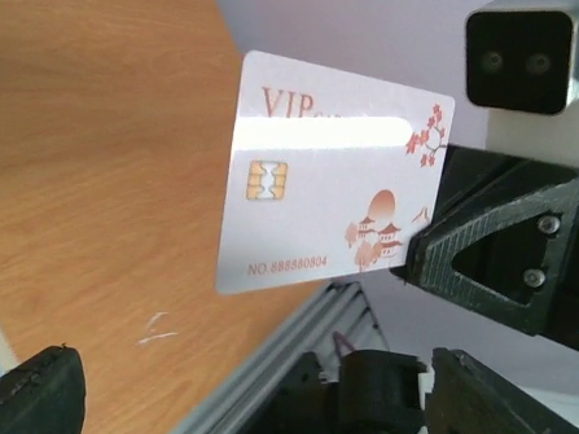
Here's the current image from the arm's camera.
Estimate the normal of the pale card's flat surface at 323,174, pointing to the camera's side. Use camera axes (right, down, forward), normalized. [0.68, 0.26, -0.68]
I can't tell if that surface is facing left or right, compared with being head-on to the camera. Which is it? right
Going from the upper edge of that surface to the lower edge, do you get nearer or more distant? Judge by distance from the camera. more distant
